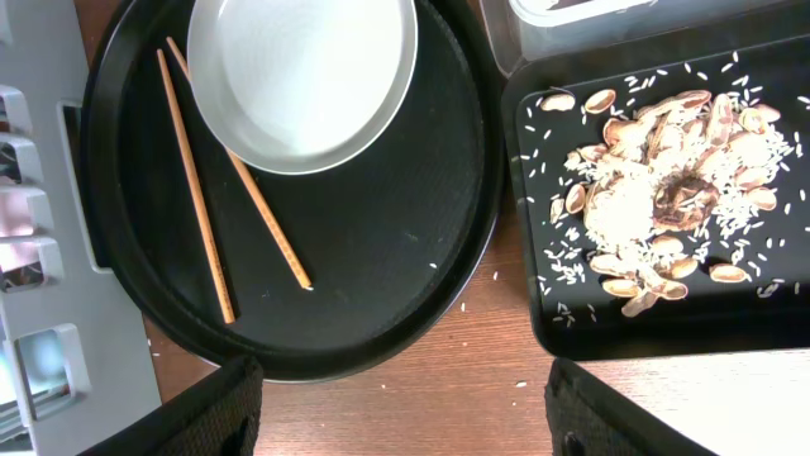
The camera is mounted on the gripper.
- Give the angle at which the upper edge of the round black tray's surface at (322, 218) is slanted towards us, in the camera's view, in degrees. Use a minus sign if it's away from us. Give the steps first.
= Normal (right, down, forward): x=-0.23, y=0.08, z=-0.97
Result: 4
